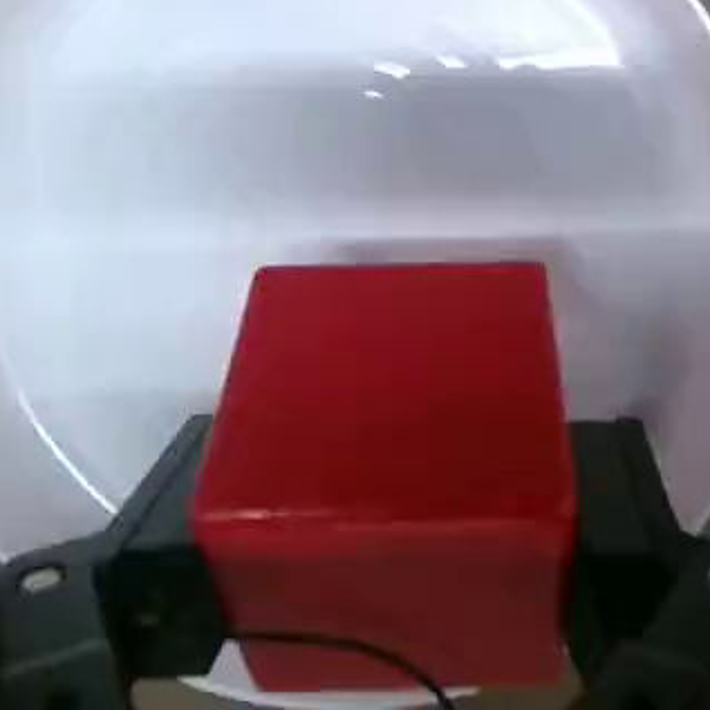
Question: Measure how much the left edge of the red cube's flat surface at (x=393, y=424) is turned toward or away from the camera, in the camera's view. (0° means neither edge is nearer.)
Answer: away by 5°

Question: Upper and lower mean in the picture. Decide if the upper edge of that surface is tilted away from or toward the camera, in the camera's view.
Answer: away

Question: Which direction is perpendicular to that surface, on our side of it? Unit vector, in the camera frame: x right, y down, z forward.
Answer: (-0.09, -0.72, -0.69)

